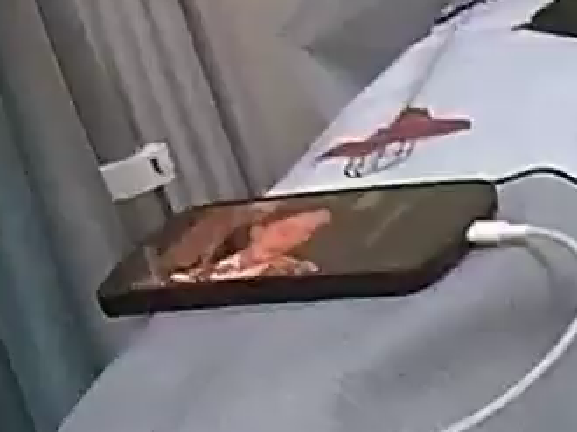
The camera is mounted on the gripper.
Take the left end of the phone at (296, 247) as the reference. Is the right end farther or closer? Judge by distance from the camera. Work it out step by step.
Ends: right (498, 228); left (96, 277)
Axis, left to right (right, down, forward): [0.87, -0.08, -0.49]
Result: Closer.
